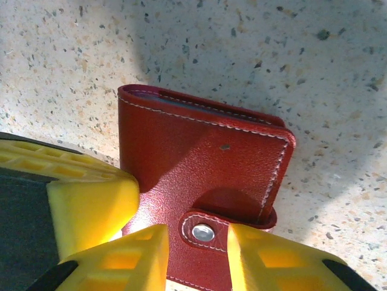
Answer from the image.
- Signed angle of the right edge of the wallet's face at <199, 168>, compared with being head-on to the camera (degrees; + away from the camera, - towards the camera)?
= -16
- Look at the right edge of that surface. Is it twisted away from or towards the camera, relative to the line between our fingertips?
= Towards.
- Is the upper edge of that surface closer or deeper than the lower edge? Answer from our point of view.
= Closer.
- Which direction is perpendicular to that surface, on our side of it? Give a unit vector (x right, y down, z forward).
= (-0.26, 0.39, -0.88)
